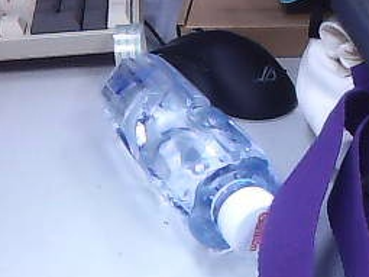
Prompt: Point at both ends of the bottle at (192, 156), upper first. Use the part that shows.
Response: (118, 62) and (261, 244)

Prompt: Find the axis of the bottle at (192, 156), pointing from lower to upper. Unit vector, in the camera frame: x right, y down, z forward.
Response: x=-0.41, y=-0.52, z=0.75

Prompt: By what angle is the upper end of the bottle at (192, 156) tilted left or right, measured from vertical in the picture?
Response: 38° left

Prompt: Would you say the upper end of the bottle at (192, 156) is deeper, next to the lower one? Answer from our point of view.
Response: yes

